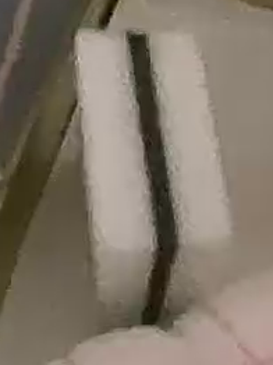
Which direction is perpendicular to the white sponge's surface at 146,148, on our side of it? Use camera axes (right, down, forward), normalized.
[0.08, -0.45, -0.89]
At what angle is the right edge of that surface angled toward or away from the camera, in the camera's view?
away by 6°
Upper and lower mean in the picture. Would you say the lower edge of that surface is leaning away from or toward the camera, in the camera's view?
toward
